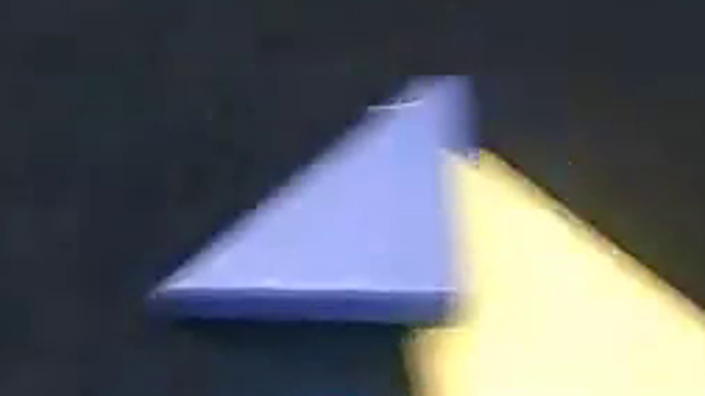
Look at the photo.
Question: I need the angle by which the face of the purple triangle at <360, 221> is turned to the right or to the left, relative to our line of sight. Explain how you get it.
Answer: Normal (right, down, forward): [0.08, -0.56, -0.82]
Result: Right by 6 degrees

